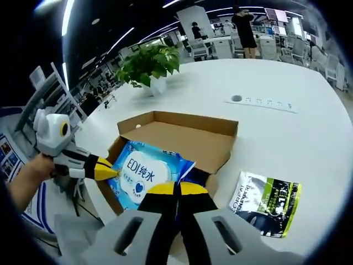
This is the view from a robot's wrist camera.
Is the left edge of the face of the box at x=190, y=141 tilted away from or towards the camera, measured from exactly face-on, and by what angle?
Away from the camera by 2 degrees.
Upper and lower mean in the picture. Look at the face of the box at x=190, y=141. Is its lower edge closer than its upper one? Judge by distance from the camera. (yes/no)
Yes.
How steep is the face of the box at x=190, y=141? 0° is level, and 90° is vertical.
30 degrees.
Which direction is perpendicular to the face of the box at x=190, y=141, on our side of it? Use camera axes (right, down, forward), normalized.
(-0.06, -0.93, -0.37)
